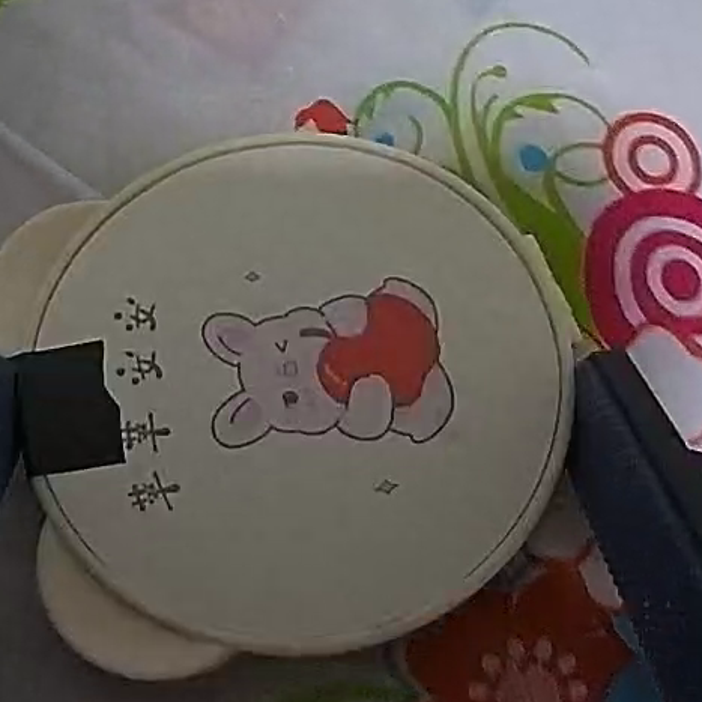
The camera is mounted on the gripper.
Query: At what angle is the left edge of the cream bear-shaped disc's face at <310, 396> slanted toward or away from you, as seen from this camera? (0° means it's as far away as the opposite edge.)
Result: 2 degrees away
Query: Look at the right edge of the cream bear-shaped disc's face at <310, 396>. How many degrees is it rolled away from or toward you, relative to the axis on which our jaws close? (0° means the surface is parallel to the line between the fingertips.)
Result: 3 degrees toward
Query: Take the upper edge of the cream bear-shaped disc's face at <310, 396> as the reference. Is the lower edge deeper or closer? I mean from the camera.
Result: closer
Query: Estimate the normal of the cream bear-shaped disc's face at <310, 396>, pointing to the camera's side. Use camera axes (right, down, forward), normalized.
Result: [0.01, -0.34, -0.94]
